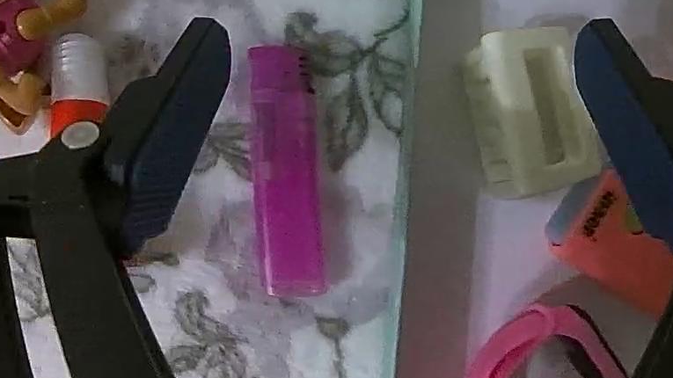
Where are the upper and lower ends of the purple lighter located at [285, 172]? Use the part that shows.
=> [282, 44] and [293, 298]
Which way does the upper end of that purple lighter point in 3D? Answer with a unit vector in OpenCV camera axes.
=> [-0.04, -1.00, -0.03]
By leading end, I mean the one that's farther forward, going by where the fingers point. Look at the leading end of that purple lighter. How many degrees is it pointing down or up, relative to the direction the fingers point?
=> Up by 44 degrees.
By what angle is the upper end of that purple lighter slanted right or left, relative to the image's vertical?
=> Left by 2 degrees.
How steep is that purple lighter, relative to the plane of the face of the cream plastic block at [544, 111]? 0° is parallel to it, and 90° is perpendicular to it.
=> 2 degrees.
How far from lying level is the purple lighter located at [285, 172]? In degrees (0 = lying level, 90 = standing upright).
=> 0 degrees.
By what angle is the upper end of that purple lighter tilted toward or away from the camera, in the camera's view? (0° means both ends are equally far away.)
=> 0 degrees.
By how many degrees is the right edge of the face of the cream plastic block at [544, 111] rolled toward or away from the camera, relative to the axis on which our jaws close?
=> Away by 27 degrees.
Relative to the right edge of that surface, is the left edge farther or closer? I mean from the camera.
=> Closer.
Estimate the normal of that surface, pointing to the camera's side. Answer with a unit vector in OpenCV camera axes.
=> [0.37, -0.02, -0.93]
